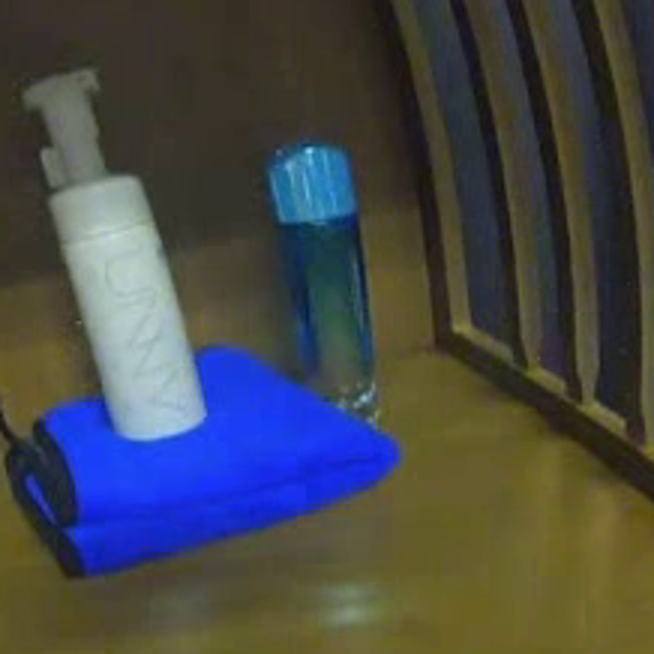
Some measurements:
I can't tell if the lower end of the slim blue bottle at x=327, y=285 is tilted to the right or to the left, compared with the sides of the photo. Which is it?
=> to the right
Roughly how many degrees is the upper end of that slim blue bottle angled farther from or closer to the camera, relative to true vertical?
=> closer to the camera by 5 deg
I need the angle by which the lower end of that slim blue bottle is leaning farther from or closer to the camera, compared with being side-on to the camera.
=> farther from the camera by 22 deg
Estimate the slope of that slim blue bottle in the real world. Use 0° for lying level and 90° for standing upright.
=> 85 deg
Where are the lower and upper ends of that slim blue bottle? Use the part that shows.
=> x=351, y=429 and x=292, y=143
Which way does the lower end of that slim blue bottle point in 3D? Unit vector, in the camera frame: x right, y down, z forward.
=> (0.14, 0.91, 0.40)
